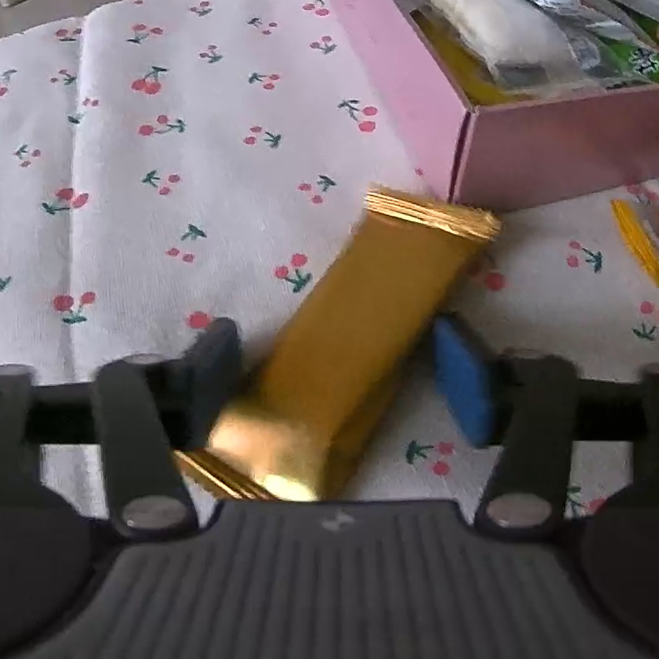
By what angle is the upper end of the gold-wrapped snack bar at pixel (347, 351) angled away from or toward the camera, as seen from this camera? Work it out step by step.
Ends: upper (446, 184); lower (243, 513)
Axis, lower to upper (right, down, forward): (0.49, -0.76, 0.43)
Result: 27 deg away from the camera
